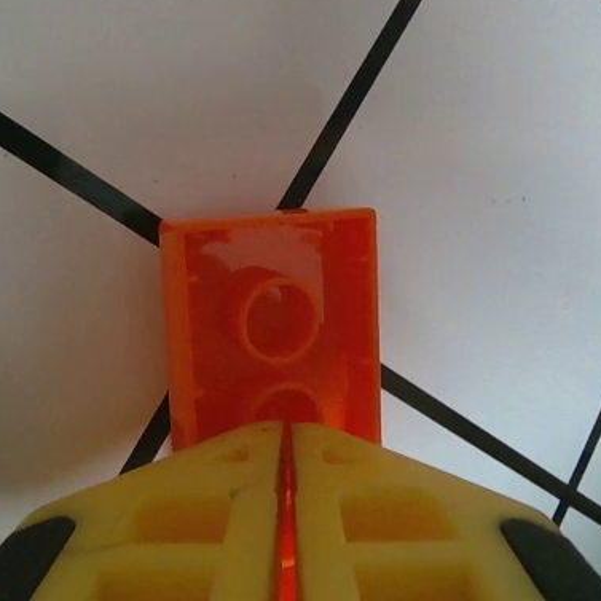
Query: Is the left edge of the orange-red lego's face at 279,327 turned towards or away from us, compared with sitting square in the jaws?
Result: towards us
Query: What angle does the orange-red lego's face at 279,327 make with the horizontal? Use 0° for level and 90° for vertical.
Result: 5°
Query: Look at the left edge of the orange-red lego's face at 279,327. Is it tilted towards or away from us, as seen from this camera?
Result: towards us
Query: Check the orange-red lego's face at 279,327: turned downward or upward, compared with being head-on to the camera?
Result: downward
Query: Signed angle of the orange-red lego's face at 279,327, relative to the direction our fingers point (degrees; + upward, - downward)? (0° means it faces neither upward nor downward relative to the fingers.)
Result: 22
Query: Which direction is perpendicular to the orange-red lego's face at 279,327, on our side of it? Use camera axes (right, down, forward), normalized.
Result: (0.41, 0.18, -0.89)
